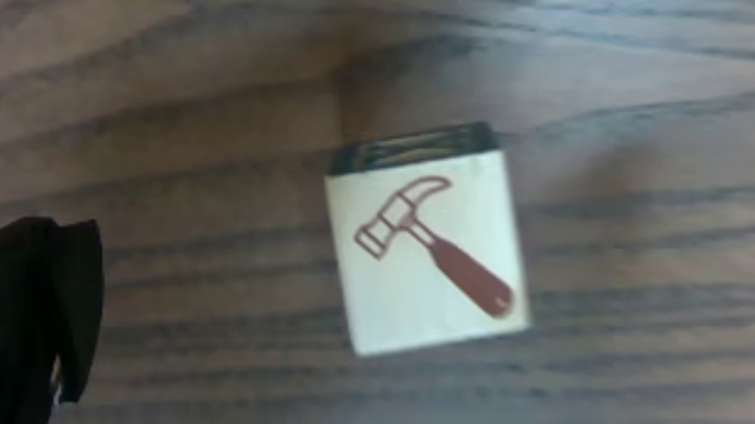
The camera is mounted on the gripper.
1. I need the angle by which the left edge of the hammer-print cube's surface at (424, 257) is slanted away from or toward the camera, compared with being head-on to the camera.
3 degrees away
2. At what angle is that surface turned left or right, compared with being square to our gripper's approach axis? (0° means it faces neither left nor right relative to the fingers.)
0 degrees
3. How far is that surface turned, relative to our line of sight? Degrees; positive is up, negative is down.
-16
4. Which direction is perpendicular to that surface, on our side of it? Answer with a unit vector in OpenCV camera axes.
x=-0.10, y=0.22, z=-0.97
